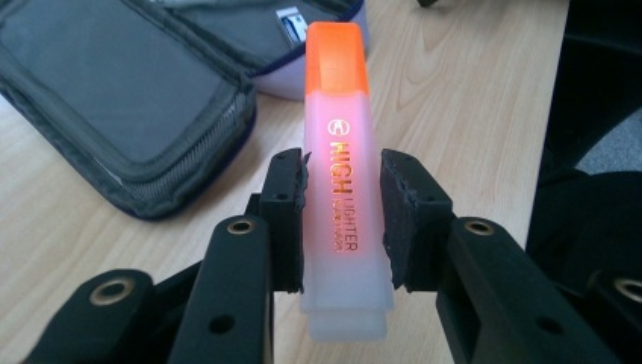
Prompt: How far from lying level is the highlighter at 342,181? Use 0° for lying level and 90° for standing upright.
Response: 4 degrees

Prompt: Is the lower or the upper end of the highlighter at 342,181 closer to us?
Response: the lower end

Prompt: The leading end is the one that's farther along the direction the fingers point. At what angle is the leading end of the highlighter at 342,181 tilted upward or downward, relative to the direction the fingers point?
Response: upward by 46 degrees

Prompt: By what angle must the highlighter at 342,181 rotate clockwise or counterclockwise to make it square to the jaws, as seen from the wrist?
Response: turn it clockwise by 2 degrees

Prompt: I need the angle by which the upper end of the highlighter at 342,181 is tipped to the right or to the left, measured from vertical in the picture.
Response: to the left by 3 degrees

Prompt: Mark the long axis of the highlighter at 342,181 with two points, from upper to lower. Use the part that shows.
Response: 332,22 and 352,340

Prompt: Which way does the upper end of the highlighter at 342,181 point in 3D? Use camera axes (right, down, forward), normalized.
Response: x=-0.03, y=-0.90, z=0.44

